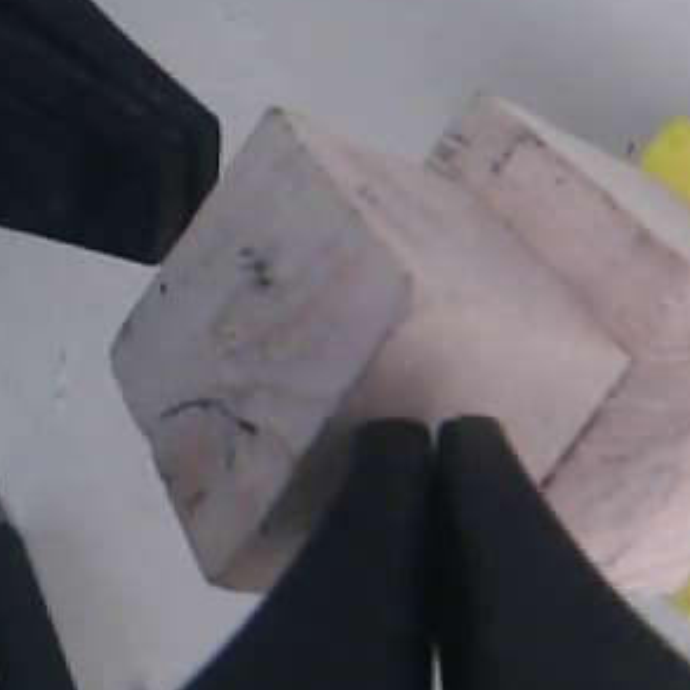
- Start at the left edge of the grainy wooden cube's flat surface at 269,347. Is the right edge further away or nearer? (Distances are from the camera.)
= nearer
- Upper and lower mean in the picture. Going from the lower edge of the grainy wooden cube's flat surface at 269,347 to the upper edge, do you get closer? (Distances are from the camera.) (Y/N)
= N
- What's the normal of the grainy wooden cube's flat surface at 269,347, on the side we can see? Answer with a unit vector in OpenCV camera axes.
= x=-0.69, y=-0.17, z=-0.70
